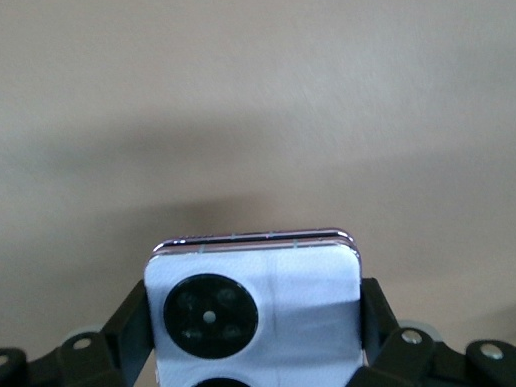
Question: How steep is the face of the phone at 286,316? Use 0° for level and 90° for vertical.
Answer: 5 deg

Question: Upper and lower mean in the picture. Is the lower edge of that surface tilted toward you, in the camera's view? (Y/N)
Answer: N

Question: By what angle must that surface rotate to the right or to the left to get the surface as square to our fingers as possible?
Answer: turn it 1 deg right

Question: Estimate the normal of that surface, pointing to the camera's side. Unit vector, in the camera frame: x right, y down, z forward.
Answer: [-0.08, 0.22, -0.97]

